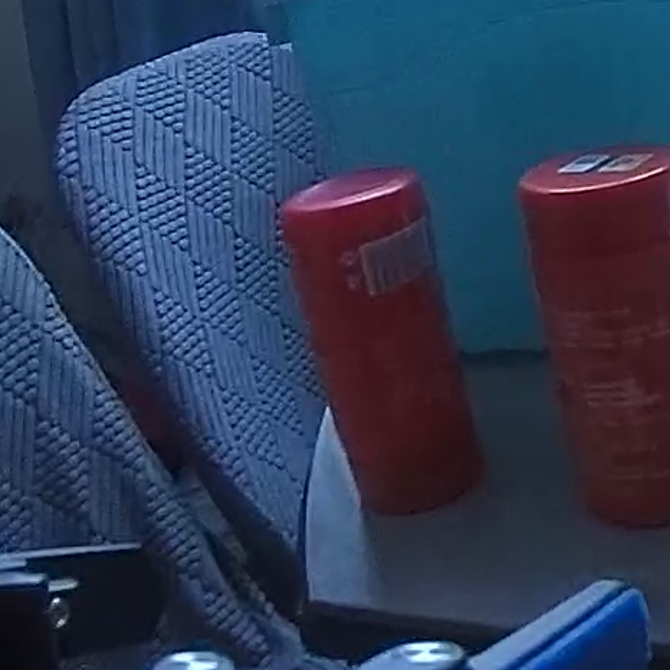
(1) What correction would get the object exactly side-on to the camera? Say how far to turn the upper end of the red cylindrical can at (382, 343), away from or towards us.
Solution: turn it 22° away from us
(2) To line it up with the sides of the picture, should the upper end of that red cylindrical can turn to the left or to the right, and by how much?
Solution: turn it 12° right
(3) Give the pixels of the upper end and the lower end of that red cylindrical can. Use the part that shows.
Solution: (350, 173) and (423, 510)
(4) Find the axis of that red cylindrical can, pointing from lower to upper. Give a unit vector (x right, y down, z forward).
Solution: [-0.22, -0.91, -0.34]
